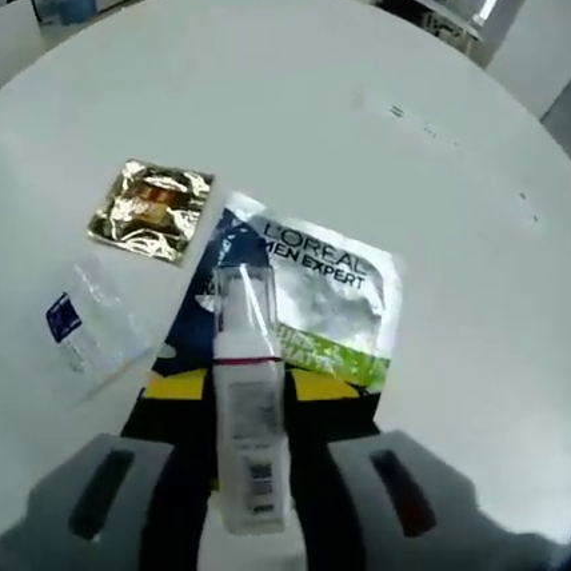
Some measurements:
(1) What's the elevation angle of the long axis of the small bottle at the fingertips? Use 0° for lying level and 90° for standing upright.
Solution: 8 deg
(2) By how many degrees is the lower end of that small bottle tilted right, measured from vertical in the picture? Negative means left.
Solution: 3
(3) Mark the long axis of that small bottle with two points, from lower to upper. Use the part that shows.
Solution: column 257, row 534 and column 243, row 264
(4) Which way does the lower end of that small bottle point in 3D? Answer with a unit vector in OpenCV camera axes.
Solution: [0.10, 0.91, -0.40]
